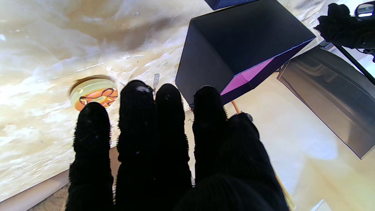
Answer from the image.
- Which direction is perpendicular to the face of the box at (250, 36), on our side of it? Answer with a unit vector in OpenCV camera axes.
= x=0.16, y=-0.41, z=-0.90
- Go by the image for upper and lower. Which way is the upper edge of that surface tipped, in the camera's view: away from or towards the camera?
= Away.
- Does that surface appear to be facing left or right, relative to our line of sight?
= Right.
